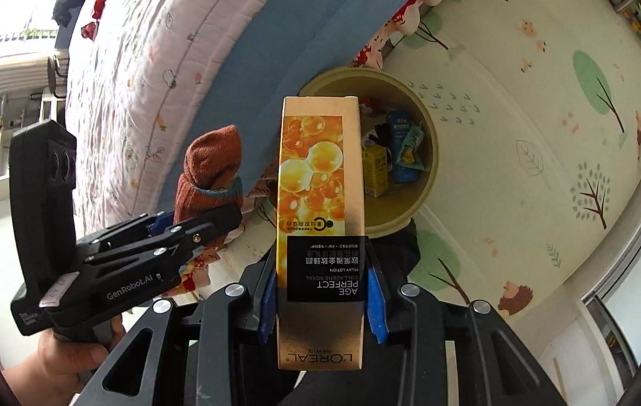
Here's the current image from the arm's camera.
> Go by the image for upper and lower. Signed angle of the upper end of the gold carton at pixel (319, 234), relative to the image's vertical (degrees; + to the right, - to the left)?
0
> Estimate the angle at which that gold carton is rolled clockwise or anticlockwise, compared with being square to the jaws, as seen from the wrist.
0 deg
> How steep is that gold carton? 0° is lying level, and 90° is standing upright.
20 deg
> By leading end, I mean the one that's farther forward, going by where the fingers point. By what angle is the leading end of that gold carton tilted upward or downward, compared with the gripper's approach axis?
63 deg upward
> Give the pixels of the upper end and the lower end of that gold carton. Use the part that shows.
(319, 96) and (319, 370)
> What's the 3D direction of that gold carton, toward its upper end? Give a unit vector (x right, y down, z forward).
[0.00, -0.99, 0.12]
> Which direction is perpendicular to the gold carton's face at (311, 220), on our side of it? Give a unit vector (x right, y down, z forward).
[0.03, -0.13, -0.99]
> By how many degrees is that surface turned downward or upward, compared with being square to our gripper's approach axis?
27 deg upward
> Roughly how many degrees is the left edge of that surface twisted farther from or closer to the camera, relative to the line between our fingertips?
1 deg closer to the camera
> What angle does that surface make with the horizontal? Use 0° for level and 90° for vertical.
34 deg
